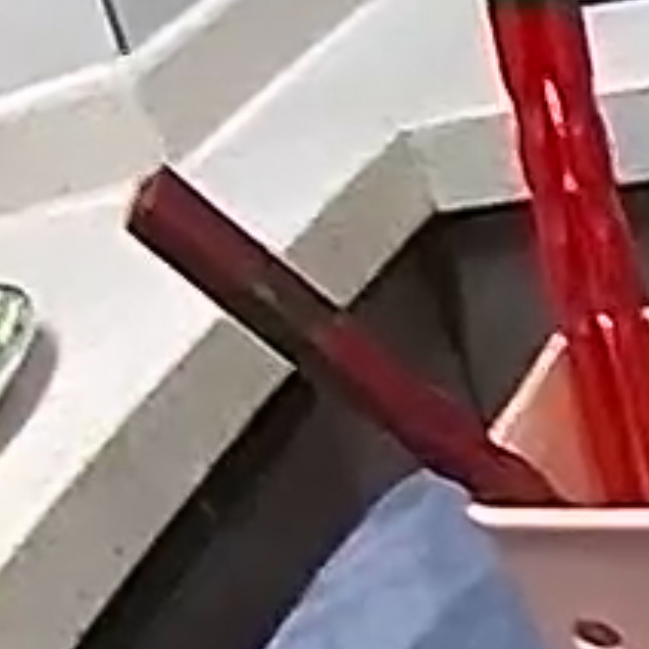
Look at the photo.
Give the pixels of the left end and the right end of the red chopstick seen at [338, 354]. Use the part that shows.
[134, 190] and [548, 514]
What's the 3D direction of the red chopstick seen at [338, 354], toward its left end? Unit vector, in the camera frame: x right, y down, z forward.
(-0.75, -0.56, -0.35)
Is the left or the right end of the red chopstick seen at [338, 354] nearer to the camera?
Left
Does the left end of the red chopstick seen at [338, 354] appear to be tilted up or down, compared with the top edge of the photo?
Up
